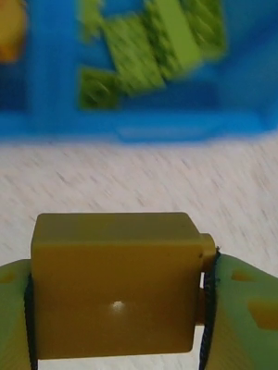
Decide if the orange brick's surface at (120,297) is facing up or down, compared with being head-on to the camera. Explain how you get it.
Normal (right, down, forward): (0.18, 0.33, -0.93)
Result: down

